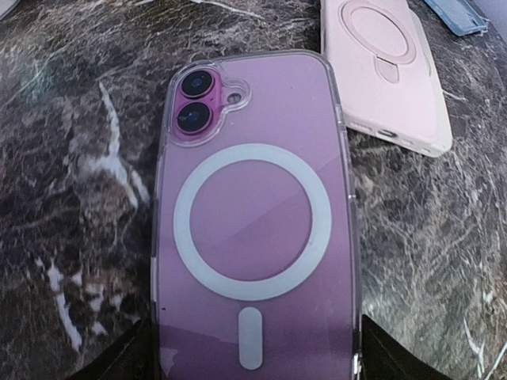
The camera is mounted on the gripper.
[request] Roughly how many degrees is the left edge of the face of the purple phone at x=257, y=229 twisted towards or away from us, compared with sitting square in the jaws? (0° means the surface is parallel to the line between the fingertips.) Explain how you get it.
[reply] Normal (right, down, forward): x=-0.12, y=-0.28, z=-0.95
Line between the fingertips: x=1.00, y=-0.02, z=0.01
Result: away by 7°
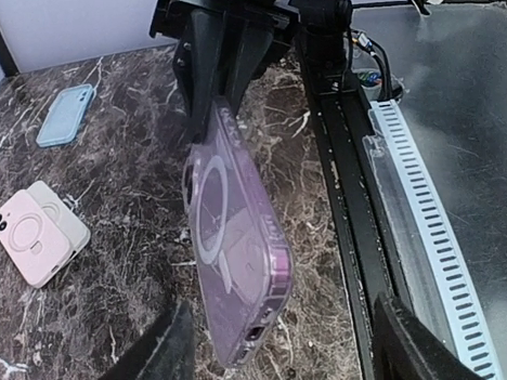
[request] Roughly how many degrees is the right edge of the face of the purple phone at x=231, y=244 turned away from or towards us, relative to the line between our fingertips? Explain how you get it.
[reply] Normal (right, down, forward): x=-0.92, y=-0.12, z=-0.38
Line between the fingertips: x=1.00, y=-0.01, z=-0.08
Result: towards by 62°
